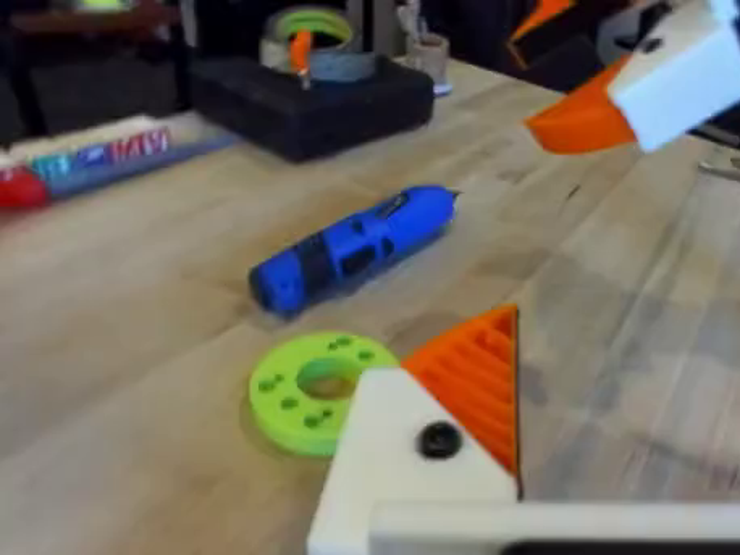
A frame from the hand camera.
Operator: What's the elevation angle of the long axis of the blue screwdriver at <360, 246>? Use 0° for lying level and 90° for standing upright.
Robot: 3°
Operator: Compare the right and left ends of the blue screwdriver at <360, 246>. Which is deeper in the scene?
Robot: the right end
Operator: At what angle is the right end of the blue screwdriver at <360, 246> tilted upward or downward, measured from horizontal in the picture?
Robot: upward by 27°
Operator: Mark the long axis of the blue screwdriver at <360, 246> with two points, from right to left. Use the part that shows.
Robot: <458, 196> and <254, 299>
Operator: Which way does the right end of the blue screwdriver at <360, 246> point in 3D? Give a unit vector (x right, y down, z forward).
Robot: x=0.73, y=-0.42, z=0.55
